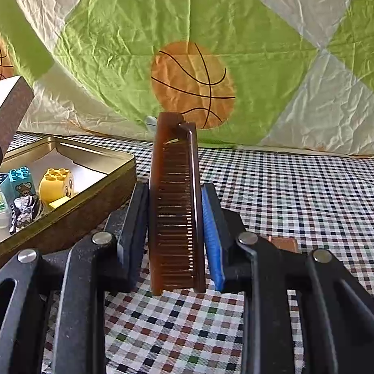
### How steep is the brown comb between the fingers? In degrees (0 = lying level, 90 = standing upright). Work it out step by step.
Ends: upper (x=173, y=112); lower (x=179, y=294)
Axis, lower to upper (right, down, forward): (-0.06, -0.91, 0.40)
Up: (0.03, -0.86, -0.52)
Result: 35°

